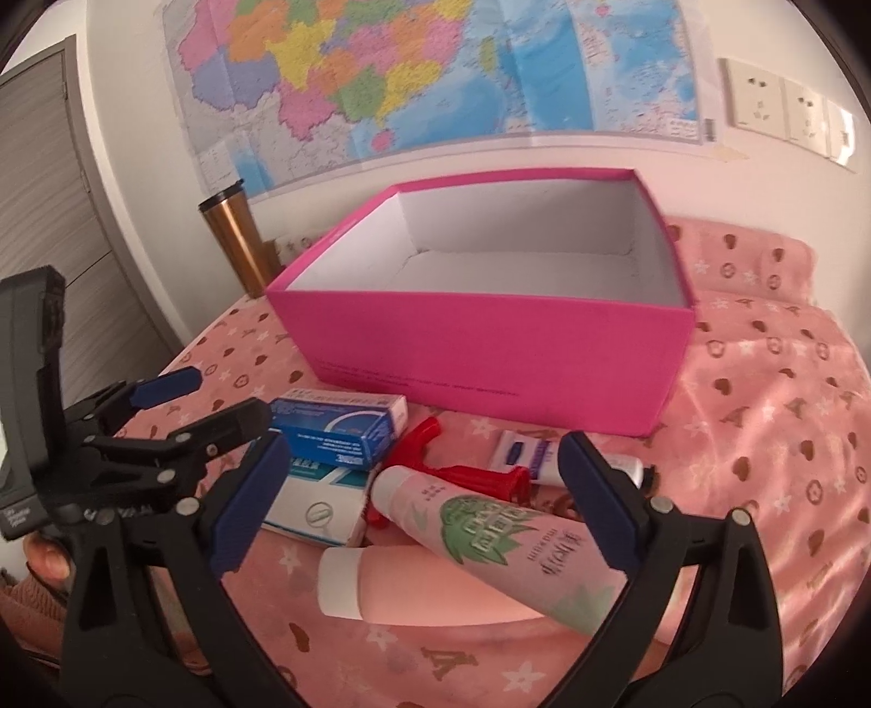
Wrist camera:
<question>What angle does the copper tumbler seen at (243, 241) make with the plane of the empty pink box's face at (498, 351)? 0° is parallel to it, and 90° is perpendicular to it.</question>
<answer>1°</answer>
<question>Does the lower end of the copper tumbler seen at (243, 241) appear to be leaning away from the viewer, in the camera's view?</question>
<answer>Yes</answer>
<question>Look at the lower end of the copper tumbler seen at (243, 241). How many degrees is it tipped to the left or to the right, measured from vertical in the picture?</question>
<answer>26° right</answer>
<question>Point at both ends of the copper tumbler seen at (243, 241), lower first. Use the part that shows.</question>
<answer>(269, 291) and (219, 190)</answer>
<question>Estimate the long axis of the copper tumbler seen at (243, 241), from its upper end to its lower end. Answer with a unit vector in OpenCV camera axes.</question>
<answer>x=0.18, y=0.69, z=0.70</answer>
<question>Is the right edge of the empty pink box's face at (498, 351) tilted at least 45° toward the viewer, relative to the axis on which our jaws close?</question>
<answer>No</answer>
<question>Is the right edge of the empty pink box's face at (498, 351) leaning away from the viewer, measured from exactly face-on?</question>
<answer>No</answer>
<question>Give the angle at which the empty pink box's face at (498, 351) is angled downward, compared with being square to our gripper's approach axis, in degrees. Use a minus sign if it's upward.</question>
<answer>33</answer>
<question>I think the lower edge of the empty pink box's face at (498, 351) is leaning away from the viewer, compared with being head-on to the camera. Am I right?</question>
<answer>Yes</answer>
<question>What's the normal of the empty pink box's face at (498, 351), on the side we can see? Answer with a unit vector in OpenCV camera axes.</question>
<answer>x=-0.38, y=0.70, z=-0.61</answer>
